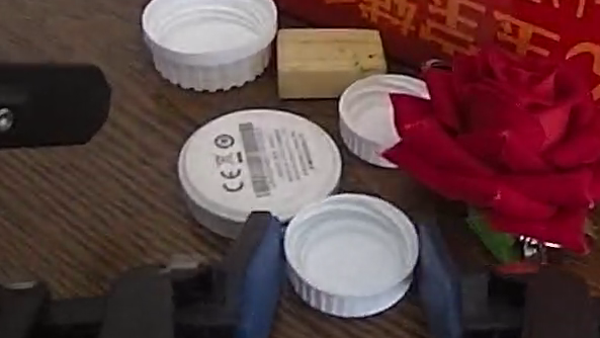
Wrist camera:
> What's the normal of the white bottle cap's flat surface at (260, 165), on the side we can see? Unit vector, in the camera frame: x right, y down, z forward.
(0.00, -0.70, -0.71)
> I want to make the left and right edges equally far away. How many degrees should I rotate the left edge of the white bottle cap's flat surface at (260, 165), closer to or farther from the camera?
Turn it closer to the camera by 3°.
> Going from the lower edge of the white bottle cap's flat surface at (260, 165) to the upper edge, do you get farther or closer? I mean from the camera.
Farther.
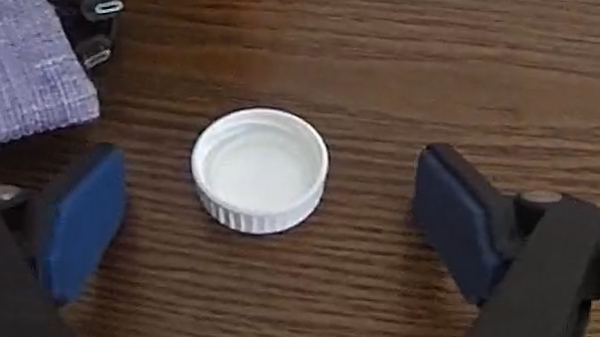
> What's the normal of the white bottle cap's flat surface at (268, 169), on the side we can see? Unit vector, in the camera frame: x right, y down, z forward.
(-0.03, -0.57, -0.82)
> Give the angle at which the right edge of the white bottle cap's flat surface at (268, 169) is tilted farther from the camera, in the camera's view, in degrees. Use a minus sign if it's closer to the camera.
-4
